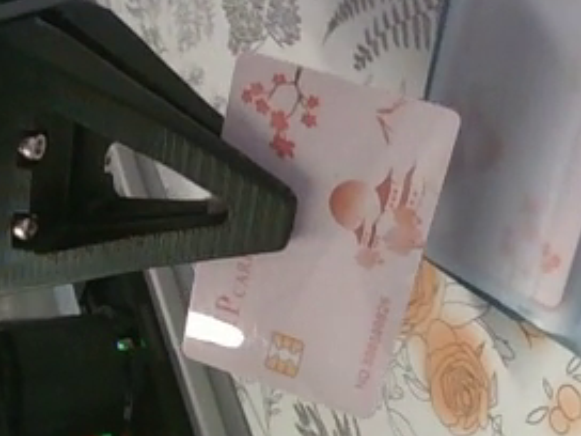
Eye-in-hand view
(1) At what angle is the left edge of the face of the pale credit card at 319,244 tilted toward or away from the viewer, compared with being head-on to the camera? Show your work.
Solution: Normal (right, down, forward): x=-0.31, y=0.32, z=-0.90
Result: away by 17 degrees
